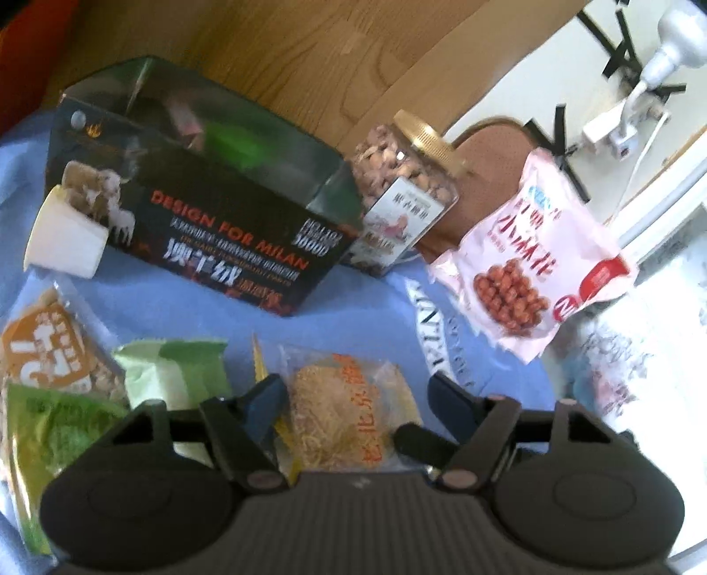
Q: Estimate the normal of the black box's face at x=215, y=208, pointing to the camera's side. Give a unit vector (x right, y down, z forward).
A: [0.11, 0.69, -0.71]
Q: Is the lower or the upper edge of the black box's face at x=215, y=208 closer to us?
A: Upper.
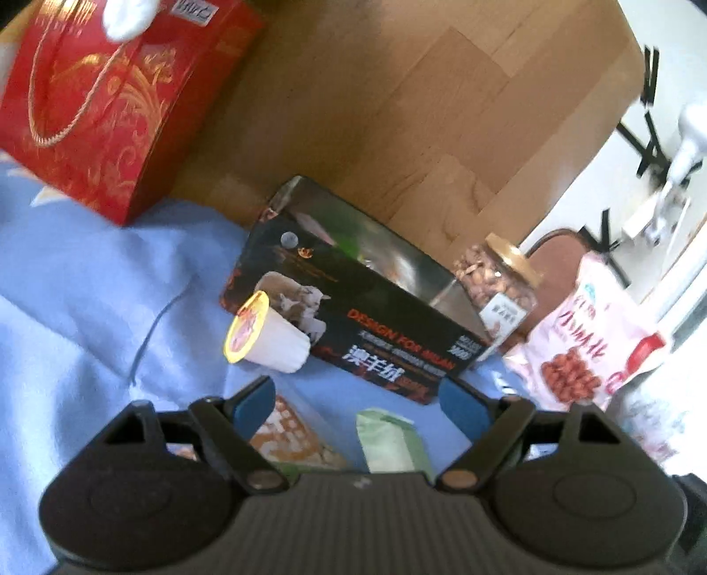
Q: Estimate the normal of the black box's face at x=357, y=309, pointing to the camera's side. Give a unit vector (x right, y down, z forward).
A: [0.02, 0.48, -0.88]
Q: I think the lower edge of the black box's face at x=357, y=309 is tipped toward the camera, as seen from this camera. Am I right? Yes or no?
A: No.
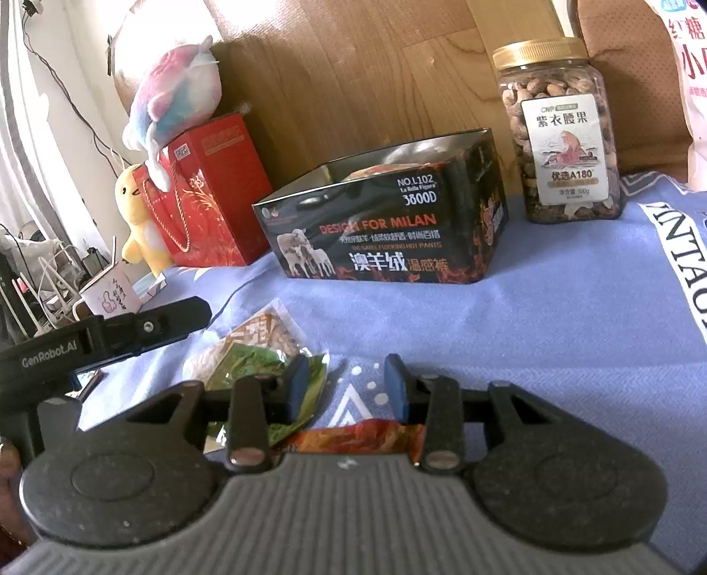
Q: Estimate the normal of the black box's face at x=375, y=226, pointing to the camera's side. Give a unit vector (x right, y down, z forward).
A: [-0.54, 0.56, -0.63]
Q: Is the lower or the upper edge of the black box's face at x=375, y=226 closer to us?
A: Upper.
